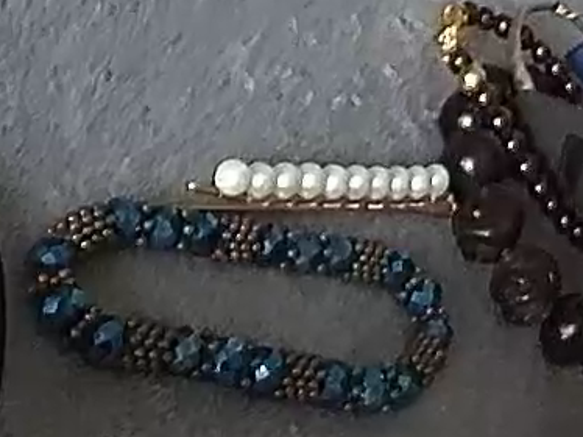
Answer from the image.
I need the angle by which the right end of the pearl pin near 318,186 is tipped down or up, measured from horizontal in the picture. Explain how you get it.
Ends: right 449,190; left 185,181
Result: 2° down
